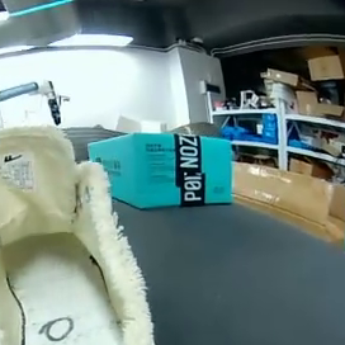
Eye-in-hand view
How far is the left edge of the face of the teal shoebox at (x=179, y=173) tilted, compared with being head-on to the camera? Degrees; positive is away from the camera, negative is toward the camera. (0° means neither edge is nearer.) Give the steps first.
Normal (right, down, forward): (0.50, 0.08, -0.86)
Result: -32
